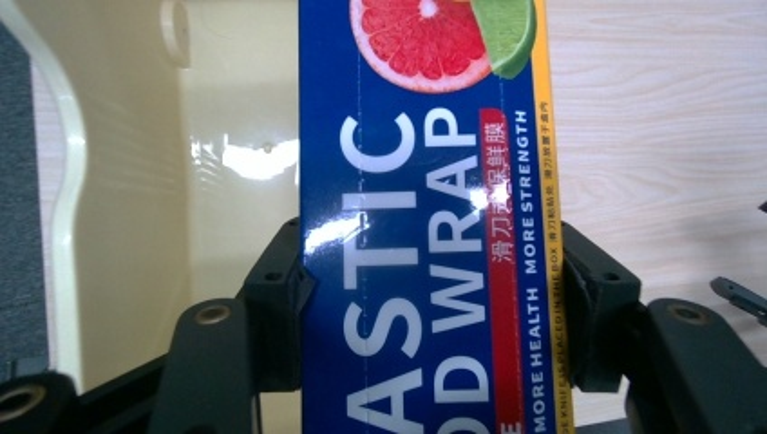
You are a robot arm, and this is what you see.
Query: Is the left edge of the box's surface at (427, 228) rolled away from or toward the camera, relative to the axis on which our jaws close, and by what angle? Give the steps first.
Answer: Normal (right, down, forward): [0.01, -0.11, -0.99]
Line between the fingertips: [1.00, 0.00, 0.00]
Result: Toward the camera by 1°
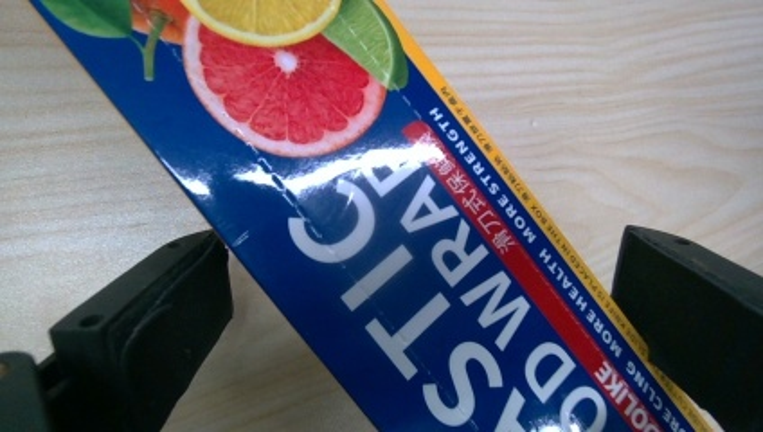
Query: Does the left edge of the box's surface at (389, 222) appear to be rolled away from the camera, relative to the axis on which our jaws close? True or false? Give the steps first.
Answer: Normal (right, down, forward): [0.27, -0.17, -0.95]
Line between the fingertips: [1.00, 0.00, 0.00]
Result: False
